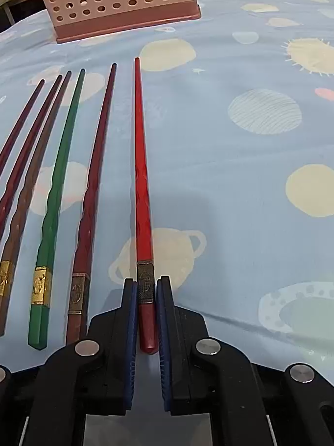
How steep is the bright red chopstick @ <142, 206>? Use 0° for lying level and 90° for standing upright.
1 degree
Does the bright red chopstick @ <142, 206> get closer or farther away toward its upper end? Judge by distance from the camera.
Farther away
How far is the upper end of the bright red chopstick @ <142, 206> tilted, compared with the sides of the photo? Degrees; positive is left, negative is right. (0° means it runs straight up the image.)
3
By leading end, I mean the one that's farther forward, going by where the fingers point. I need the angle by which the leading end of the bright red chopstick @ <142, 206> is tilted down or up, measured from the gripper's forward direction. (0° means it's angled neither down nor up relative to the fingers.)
Up by 38 degrees
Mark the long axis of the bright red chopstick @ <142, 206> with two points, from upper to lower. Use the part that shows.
<136, 58> and <149, 354>
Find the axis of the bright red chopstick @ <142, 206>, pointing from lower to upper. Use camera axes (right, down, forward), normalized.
x=-0.08, y=-0.82, z=0.57
